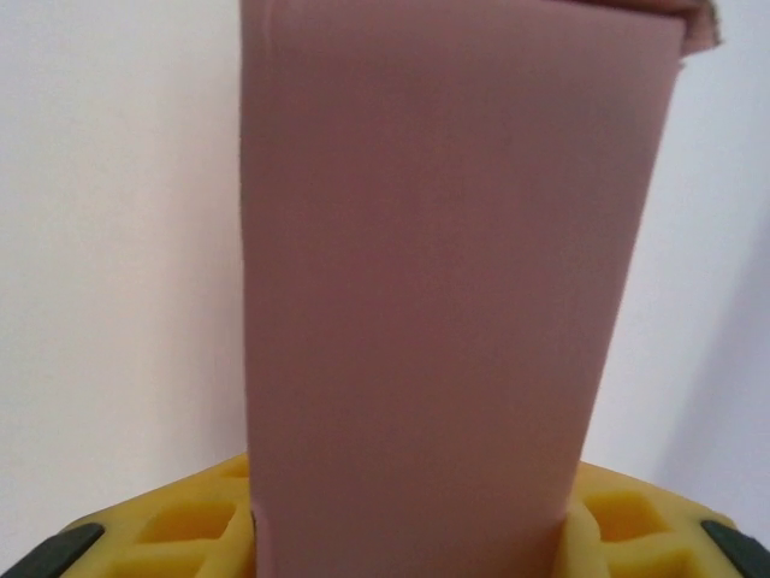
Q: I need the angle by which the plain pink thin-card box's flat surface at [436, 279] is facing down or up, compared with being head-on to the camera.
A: 19° down
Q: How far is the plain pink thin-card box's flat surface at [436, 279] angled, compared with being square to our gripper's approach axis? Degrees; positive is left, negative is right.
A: -5
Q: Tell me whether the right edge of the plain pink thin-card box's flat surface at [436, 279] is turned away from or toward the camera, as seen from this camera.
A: Away from the camera
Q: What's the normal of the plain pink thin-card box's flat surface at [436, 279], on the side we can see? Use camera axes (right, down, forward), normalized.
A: (0.08, 0.34, -0.94)
